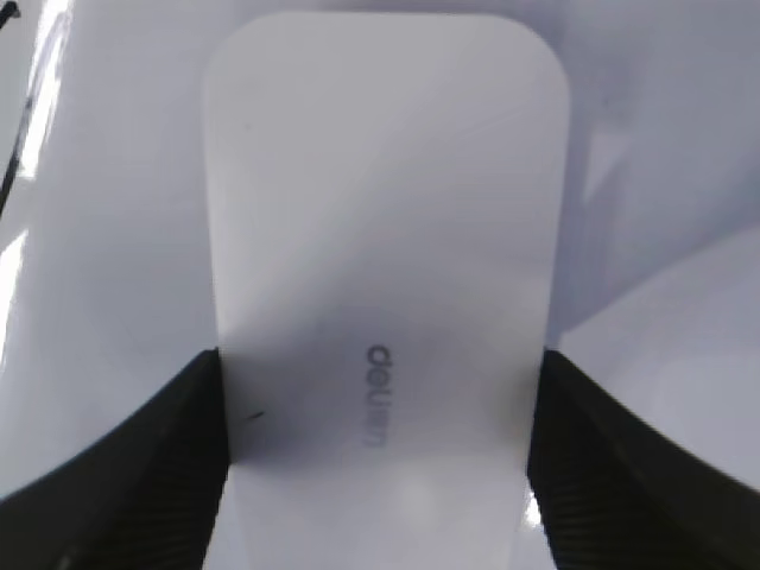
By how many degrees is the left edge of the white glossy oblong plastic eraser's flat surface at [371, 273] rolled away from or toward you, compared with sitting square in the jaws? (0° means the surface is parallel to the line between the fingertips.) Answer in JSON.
{"direction": "away", "degrees": 1}

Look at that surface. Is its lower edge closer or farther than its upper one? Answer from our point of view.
farther

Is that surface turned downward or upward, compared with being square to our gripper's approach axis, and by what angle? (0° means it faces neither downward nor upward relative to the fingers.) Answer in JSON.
{"direction": "up", "degrees": 6}

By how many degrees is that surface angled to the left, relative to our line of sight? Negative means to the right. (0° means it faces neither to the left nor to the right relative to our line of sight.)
1

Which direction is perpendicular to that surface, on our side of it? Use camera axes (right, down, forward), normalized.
x=0.00, y=0.35, z=-0.94

